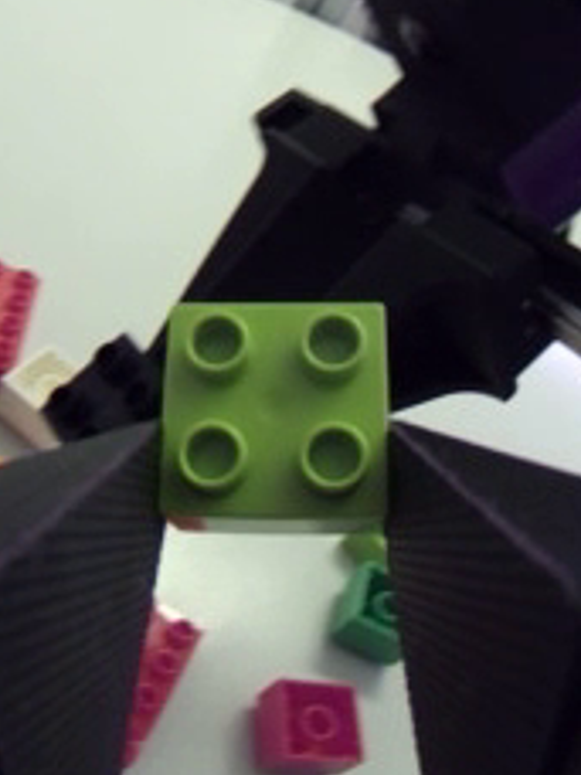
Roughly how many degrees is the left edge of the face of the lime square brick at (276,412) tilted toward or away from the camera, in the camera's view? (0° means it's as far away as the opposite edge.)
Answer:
toward by 1 deg
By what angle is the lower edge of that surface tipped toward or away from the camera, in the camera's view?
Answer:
toward by 14 deg
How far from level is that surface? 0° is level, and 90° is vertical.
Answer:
39 deg
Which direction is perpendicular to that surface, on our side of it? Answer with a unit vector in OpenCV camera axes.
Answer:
(0.03, -0.27, -0.96)
